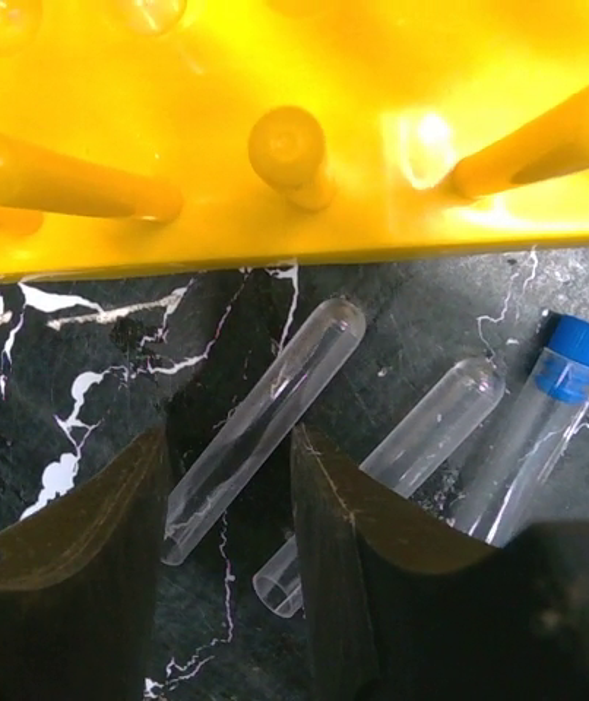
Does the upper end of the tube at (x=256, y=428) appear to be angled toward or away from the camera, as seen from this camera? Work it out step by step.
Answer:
Ends: upper (x=352, y=304); lower (x=157, y=556)
Axis, lower to upper (right, down, forward): x=0.59, y=-0.78, z=-0.18
Result: toward
